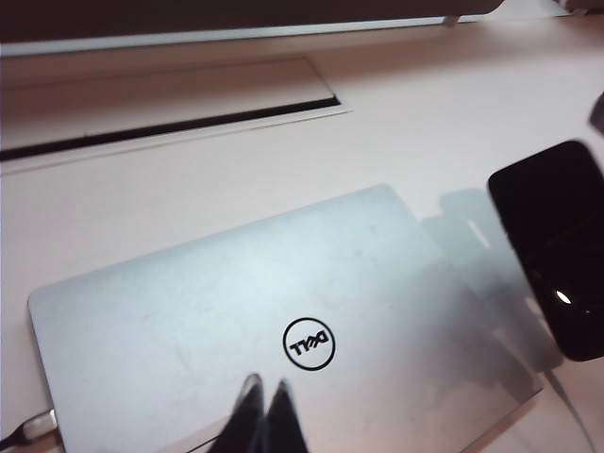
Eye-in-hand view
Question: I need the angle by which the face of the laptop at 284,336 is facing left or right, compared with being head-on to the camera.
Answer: Right by 12°.

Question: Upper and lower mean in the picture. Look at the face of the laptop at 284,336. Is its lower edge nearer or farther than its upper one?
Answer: Nearer.

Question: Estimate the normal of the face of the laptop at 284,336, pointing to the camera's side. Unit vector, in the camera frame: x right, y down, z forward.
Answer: x=0.24, y=-0.58, z=-0.78

